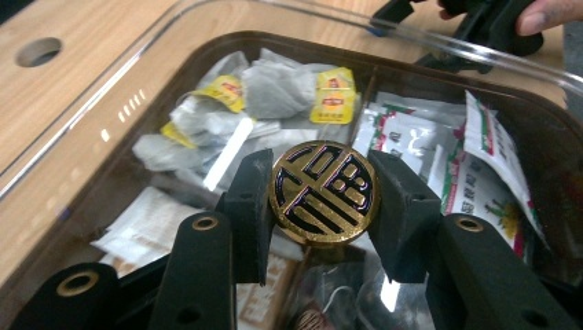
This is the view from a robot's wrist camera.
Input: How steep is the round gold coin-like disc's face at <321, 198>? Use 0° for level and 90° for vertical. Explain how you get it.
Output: Normal (right, down, forward): (-0.05, -0.55, -0.84)
Up: (-0.07, -0.50, -0.86)
Result: 3 degrees
